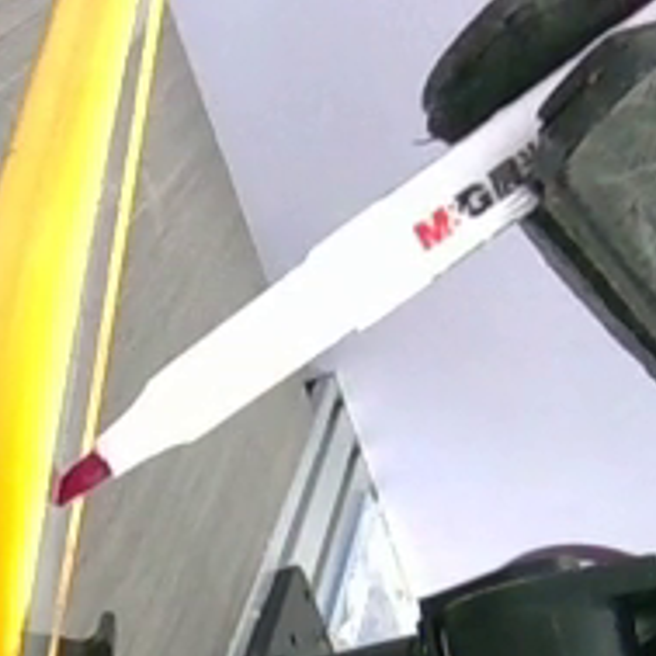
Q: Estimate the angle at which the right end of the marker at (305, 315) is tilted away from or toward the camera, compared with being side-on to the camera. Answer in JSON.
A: {"direction": "away", "degrees": 5}
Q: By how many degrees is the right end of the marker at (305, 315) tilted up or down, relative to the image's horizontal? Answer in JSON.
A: {"direction": "up", "degrees": 36}
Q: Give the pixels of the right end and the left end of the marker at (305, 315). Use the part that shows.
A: (602, 97) and (55, 499)
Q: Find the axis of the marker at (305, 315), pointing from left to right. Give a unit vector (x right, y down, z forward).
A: (0.82, -0.57, 0.09)
